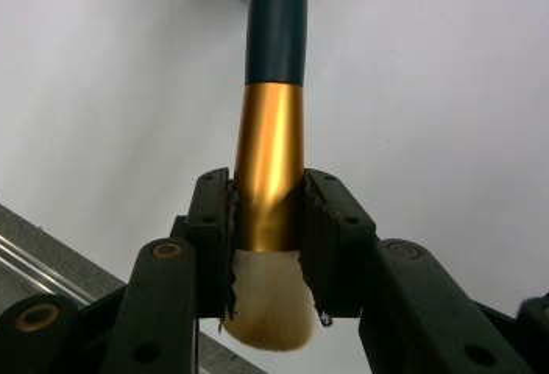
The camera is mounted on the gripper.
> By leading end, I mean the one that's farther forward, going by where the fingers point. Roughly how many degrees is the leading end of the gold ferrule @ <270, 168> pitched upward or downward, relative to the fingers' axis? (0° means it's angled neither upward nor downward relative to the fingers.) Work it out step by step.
Ends: upper <272, 83>; lower <268, 252>
Axis, lower to upper (right, down, forward): x=0.02, y=-1.00, z=0.04
Fingers: x=-0.11, y=-0.30, z=0.95
Result: up by 70°
